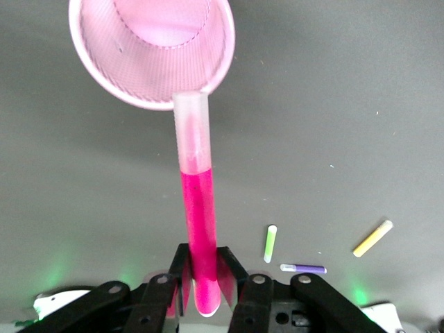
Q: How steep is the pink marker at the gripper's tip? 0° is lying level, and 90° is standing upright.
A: 21 degrees
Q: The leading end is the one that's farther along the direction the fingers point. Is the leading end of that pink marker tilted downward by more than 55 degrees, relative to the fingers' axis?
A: yes
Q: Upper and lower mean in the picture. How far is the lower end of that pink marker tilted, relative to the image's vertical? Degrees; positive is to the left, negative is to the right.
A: -5
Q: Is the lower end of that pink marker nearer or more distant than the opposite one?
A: more distant
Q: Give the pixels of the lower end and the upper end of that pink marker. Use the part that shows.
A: x=209, y=316 and x=188, y=91
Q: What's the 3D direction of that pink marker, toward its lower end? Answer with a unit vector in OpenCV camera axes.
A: x=0.04, y=0.91, z=0.41
